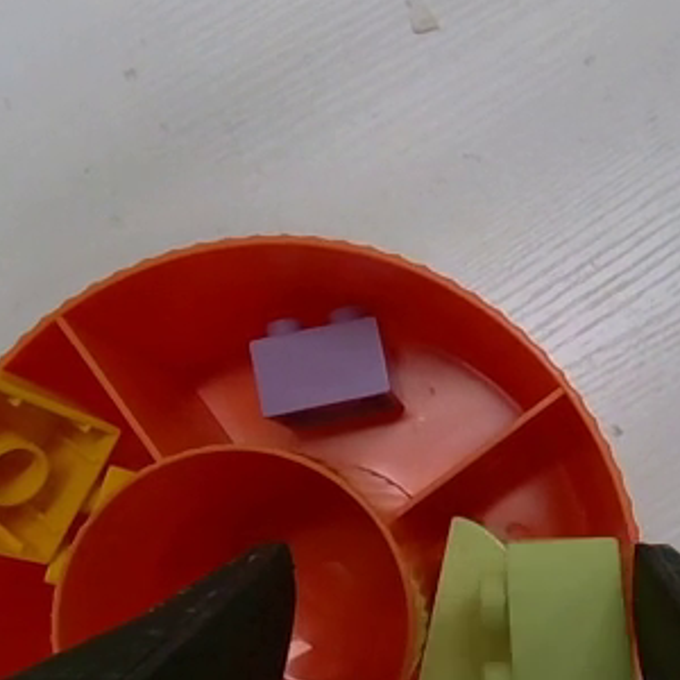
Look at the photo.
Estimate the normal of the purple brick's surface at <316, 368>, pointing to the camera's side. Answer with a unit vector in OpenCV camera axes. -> [-0.17, -0.11, -0.98]
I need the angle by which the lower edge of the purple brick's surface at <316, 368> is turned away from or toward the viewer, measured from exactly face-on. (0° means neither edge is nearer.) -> 4 degrees toward
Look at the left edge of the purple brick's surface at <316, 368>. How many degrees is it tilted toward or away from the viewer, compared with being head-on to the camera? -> 11 degrees away
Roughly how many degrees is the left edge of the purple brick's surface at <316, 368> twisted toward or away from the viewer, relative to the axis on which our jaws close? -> 0 degrees
